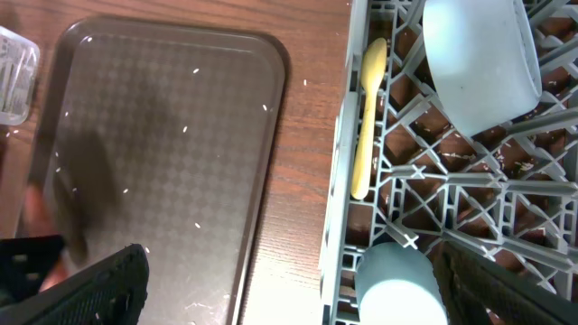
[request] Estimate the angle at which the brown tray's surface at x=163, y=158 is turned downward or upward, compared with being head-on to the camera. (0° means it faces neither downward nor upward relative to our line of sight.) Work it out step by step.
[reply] Normal (right, down, forward): [-0.15, -0.06, -0.99]
Result: 5 degrees up
